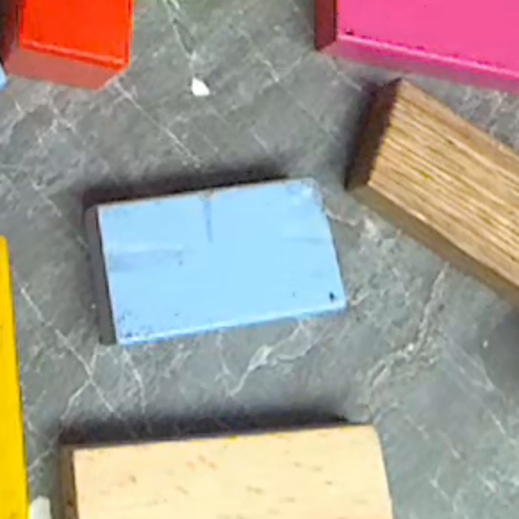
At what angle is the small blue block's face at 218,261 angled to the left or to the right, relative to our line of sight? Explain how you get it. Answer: Normal (right, down, forward): (0.35, -0.10, -0.93)
Result: To the right by 19 degrees.
